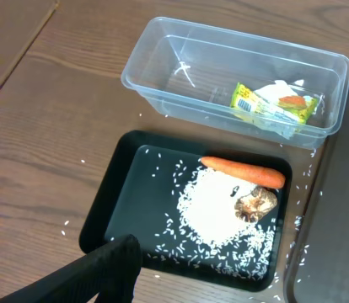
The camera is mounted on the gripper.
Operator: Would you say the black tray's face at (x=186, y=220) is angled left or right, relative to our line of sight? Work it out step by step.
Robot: Normal (right, down, forward): [-0.32, -0.31, -0.89]
Result: left
